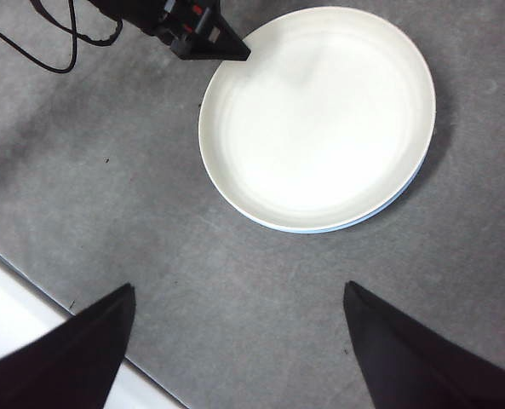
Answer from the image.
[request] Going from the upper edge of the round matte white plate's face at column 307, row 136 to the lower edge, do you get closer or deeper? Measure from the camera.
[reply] closer
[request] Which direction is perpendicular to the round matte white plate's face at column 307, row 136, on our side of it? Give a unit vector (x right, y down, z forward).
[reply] x=-0.24, y=-0.26, z=-0.94
